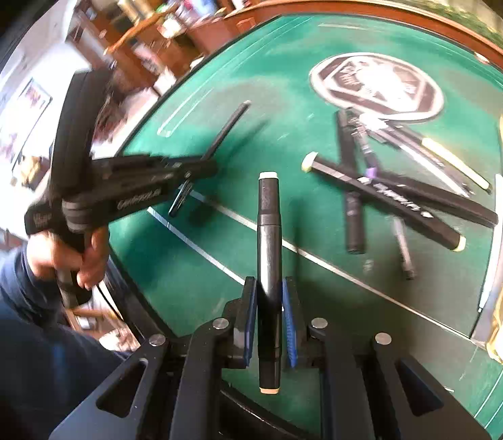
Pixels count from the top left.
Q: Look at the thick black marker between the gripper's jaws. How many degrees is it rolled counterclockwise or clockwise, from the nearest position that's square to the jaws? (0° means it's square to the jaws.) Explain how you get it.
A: Ends: upper x=268, y=172; lower x=271, y=394
Axis, lower to upper (right, down, forward): x=0.01, y=-0.96, z=0.27
Fingers: x=0.08, y=-0.22, z=0.97
Result: CCW by 1°
